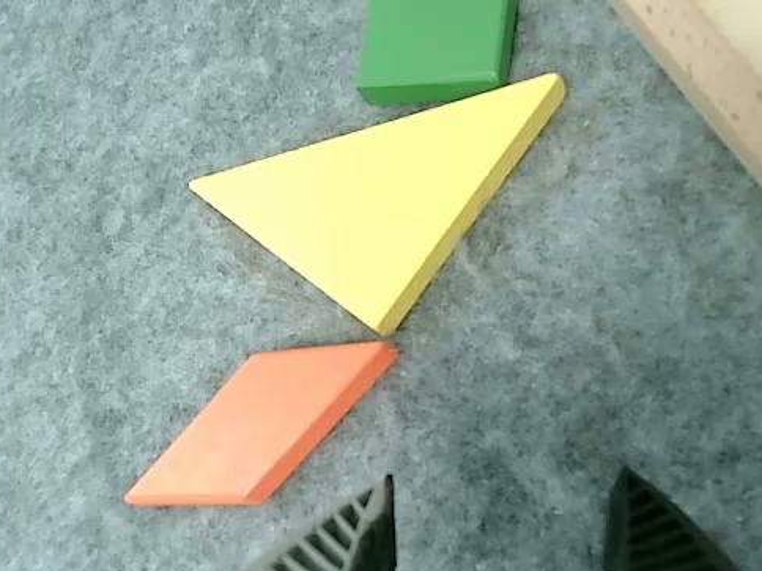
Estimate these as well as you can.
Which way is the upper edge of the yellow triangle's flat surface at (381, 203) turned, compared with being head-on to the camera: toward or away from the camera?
Away.
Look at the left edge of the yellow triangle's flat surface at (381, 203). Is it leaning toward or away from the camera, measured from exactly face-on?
Away.
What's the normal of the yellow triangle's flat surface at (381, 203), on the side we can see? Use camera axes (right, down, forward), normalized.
(-0.42, -0.29, -0.86)
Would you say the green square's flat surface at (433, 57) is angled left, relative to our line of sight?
Yes.
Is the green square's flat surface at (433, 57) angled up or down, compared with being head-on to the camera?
Up.
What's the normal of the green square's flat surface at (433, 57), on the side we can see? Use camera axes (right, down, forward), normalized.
(-0.42, -0.30, -0.86)
